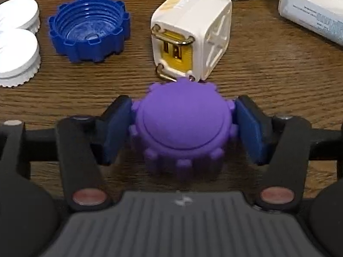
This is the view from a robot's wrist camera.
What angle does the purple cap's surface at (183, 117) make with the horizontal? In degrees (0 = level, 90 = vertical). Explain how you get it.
Normal (right, down, forward): [-0.07, -0.52, -0.85]
Up: [-0.02, -0.54, -0.84]
Result: 3°
